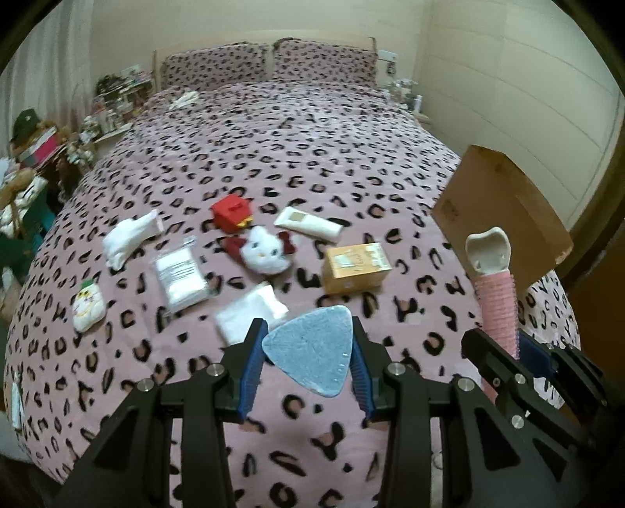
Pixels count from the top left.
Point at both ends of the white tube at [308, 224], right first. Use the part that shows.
[340, 236] and [276, 213]
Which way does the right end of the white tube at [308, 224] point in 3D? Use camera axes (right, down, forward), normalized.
x=0.87, y=0.36, z=-0.33
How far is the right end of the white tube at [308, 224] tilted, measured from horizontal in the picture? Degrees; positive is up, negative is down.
-20
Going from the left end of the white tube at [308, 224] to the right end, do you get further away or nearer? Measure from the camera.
Nearer
